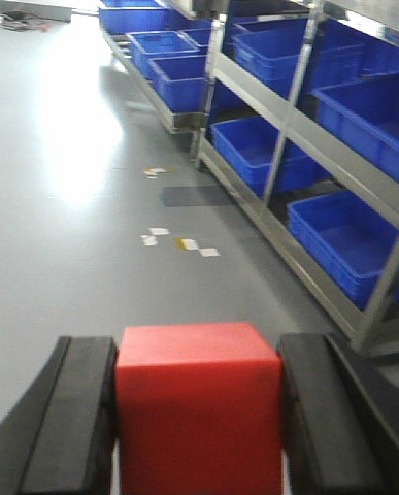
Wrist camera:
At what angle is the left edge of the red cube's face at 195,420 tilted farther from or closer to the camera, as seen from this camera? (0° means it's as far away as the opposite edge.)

Closer by 3 deg

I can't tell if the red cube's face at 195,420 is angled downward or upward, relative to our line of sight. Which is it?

Down

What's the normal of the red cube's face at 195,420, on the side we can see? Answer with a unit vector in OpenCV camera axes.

[0.05, 0.18, -0.98]

